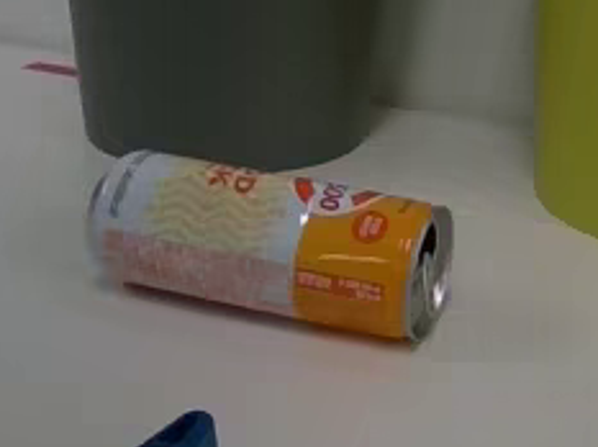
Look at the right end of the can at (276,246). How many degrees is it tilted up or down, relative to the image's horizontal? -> 10° down.
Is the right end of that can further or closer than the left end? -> Closer.
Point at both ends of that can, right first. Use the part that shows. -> (450,278) and (87,211)
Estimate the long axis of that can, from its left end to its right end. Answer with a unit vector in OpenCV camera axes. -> (0.90, 0.17, -0.39)
